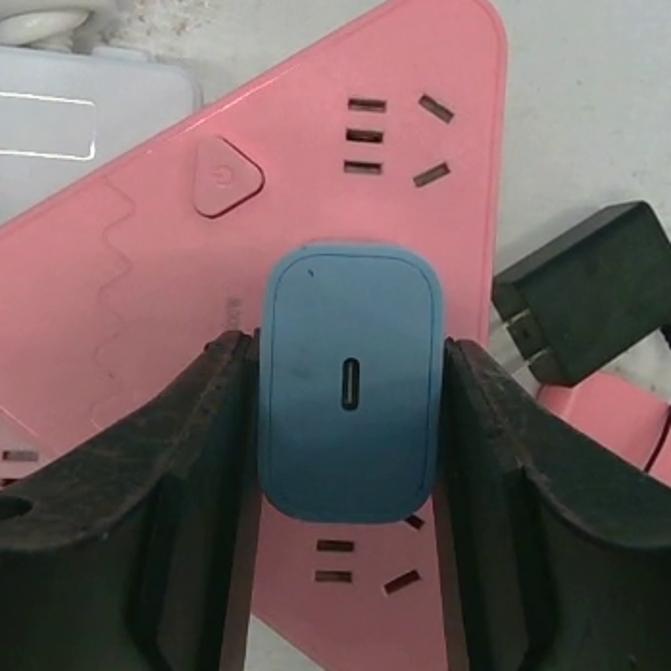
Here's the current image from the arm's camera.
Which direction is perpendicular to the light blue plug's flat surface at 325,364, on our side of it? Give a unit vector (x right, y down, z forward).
x=0.05, y=0.19, z=-0.98
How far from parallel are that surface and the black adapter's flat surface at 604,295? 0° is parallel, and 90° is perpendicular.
12 degrees
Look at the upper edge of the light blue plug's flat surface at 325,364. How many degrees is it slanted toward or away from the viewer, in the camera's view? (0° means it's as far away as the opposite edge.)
toward by 13 degrees
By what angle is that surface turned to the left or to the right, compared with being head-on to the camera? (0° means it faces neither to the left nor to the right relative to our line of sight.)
right by 2 degrees
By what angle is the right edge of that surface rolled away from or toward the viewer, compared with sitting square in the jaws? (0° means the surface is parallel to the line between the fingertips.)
away by 4 degrees
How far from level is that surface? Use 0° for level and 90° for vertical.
12 degrees
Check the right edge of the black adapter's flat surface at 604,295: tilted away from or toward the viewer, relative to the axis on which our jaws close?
away
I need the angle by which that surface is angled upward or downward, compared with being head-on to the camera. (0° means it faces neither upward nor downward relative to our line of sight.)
0 degrees
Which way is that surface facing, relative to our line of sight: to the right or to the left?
right
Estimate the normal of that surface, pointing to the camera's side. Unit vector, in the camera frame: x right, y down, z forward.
x=0.20, y=0.05, z=-0.98
